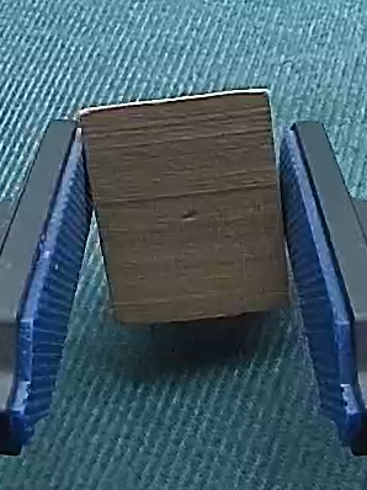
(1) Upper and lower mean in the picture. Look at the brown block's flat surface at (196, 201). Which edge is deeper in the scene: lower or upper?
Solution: The lower edge.
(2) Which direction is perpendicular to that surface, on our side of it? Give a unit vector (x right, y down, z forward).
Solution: x=0.01, y=0.39, z=-0.92
